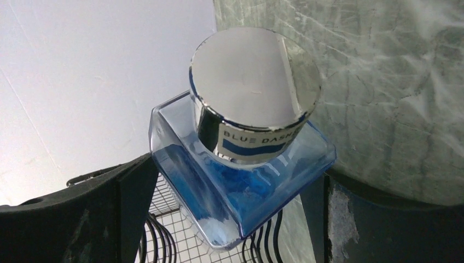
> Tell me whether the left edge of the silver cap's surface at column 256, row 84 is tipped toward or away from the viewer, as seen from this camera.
Toward the viewer
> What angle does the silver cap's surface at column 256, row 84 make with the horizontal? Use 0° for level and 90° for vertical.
87°
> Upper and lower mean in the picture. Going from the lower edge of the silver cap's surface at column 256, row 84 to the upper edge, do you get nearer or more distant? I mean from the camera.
More distant
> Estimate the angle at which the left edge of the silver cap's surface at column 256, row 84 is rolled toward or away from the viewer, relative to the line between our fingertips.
Toward the viewer by 6°
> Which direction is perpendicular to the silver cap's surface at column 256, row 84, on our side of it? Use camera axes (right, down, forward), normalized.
(0.08, -0.45, -0.89)
